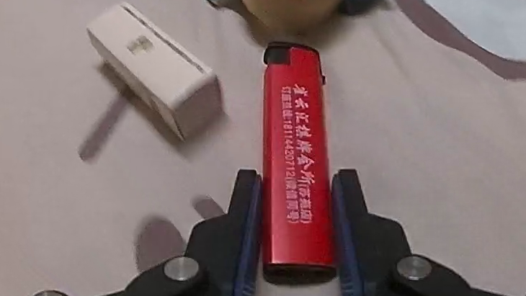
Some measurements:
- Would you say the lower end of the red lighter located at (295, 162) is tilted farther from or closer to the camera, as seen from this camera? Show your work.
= Ends: lower (299, 281); upper (292, 42)
Axis, upper to lower (right, down, forward): (-0.02, 0.85, -0.52)
Result: closer to the camera
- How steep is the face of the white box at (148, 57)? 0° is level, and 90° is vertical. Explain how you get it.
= Normal (right, down, forward): (-0.12, -0.46, -0.88)
Up: (-0.07, -0.51, -0.86)
Result: 4°
